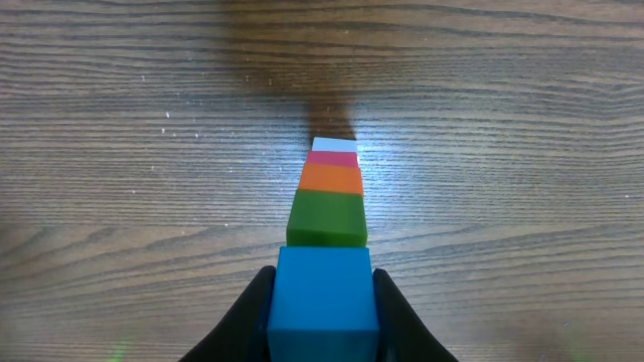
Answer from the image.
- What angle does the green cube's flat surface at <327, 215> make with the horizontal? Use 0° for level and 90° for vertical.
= 87 degrees
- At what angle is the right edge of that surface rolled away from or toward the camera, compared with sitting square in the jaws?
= 2 degrees away from the camera
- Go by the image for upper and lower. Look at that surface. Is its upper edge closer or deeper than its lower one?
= Deeper
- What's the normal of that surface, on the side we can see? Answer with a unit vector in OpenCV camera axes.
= x=0.06, y=-0.88, z=-0.47
